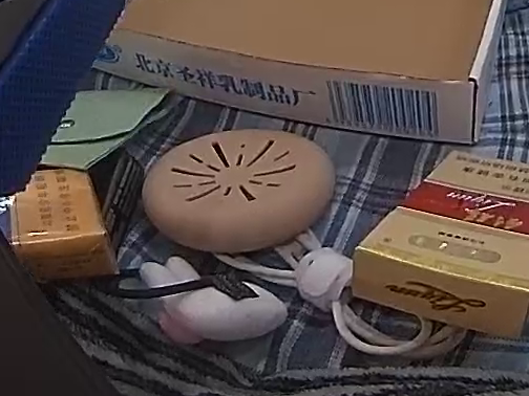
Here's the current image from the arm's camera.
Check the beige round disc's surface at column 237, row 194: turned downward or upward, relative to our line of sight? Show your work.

Normal (right, down, forward): x=-0.25, y=-0.73, z=-0.63
Result: Up

